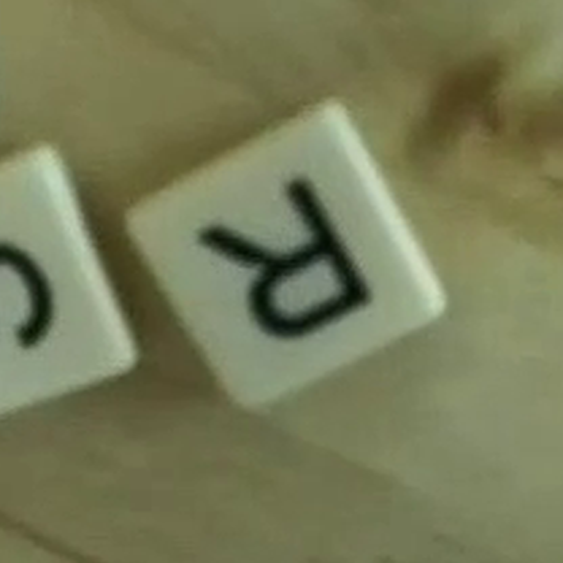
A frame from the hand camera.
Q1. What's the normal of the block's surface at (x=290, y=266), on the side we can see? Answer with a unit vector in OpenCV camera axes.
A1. x=-0.07, y=0.32, z=-0.95

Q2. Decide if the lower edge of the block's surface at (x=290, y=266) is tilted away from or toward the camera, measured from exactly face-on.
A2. Away from the camera.

